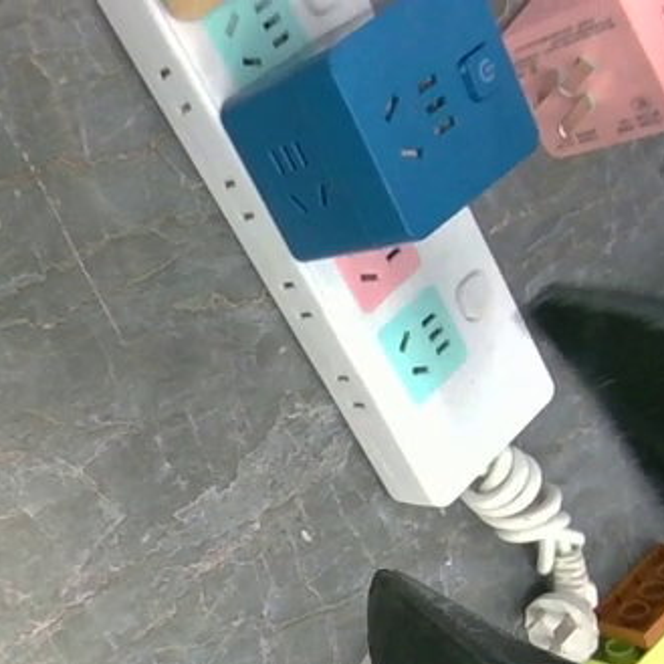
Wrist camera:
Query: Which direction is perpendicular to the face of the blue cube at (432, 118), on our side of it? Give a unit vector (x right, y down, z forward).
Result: (0.58, -0.01, -0.81)
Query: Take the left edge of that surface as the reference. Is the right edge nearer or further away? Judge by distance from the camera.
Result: further away
